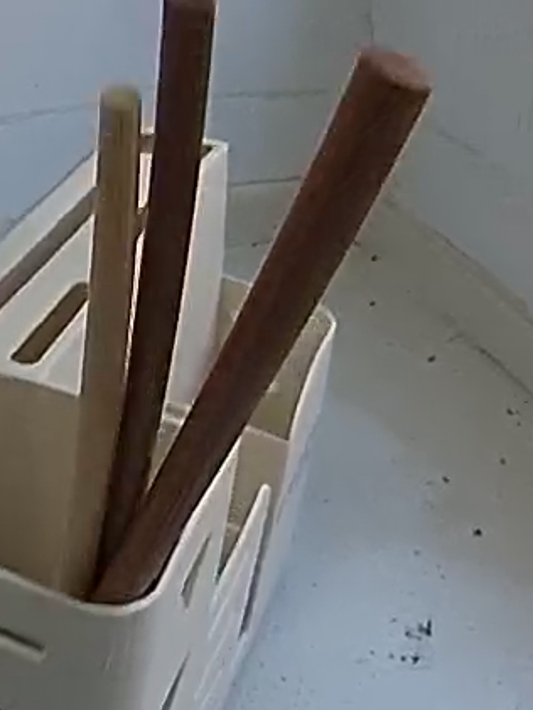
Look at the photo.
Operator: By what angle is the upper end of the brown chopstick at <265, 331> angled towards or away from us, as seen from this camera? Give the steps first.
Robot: Ends: upper <401, 53>; lower <107, 607>
Axis, lower to upper (right, down, forward): [0.39, -0.66, -0.64]
Result: towards by 44°
